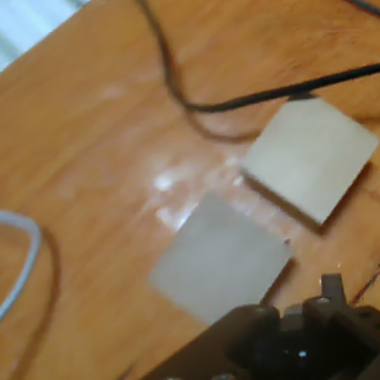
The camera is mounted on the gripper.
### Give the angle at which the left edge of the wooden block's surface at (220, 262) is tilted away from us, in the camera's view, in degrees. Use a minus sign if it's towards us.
4

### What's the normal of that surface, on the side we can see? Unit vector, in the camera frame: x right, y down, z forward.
(-0.12, -0.14, -0.98)

